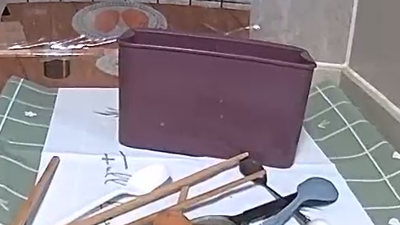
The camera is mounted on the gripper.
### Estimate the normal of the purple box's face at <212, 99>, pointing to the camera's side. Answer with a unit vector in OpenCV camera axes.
(-0.05, 0.35, -0.94)

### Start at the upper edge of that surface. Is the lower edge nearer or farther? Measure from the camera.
Farther

